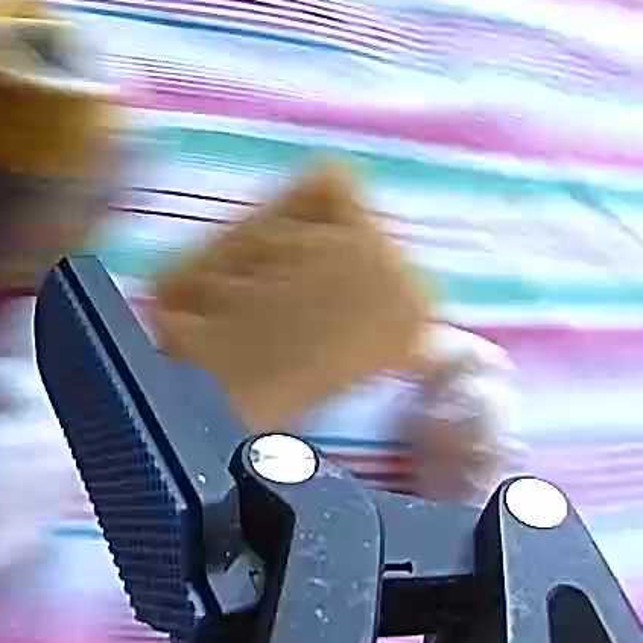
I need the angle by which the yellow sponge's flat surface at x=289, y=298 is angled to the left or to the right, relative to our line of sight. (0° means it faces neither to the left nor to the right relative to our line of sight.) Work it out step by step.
Normal (right, down, forward): [-0.17, -0.44, -0.88]
Result: to the left by 13°
